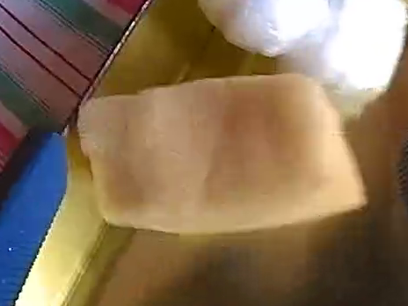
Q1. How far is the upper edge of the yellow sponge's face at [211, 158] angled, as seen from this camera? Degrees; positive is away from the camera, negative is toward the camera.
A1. -3

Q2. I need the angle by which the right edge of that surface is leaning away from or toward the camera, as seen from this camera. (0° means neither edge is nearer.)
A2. Toward the camera by 8 degrees

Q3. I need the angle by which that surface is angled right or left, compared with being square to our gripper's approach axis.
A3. Left by 7 degrees

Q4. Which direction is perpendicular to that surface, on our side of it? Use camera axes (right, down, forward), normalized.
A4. (-0.15, 0.03, -0.99)

